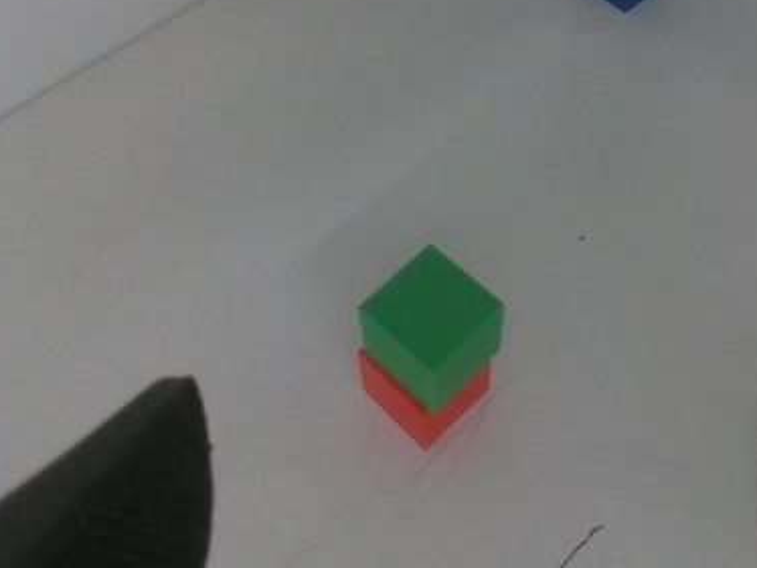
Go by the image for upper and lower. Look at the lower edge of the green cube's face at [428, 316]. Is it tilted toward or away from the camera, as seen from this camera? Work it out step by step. Normal (right, down, forward): (-0.07, -0.42, -0.91)
Result: Toward.
